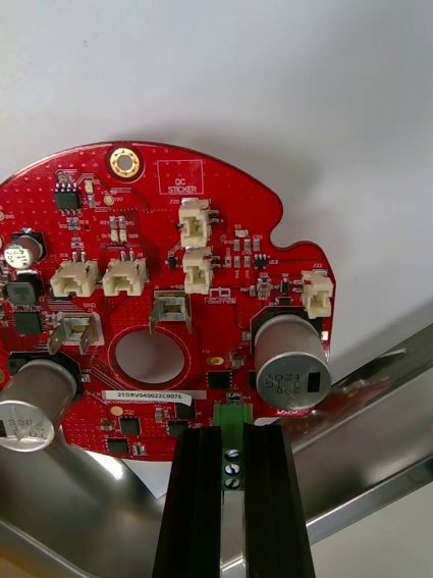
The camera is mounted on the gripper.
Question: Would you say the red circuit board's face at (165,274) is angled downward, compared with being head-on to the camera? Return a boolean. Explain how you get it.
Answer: Normal (right, down, forward): [0.03, 0.49, -0.87]
Result: True

